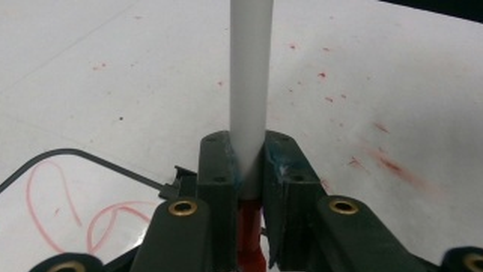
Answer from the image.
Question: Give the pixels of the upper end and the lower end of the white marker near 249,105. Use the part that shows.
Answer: 249,0 and 248,199

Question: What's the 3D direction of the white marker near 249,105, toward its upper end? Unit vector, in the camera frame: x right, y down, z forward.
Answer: [-0.01, -0.97, -0.26]

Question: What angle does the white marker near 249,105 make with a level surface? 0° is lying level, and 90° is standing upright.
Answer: 61°

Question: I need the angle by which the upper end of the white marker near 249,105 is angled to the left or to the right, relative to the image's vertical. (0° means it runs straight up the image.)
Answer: 0°

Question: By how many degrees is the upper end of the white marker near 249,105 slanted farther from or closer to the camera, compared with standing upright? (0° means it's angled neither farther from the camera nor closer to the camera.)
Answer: Farther from the camera by 28°

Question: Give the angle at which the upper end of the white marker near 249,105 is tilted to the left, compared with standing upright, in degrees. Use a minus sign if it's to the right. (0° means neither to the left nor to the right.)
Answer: 10

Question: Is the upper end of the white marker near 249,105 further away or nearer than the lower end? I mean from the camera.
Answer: Nearer

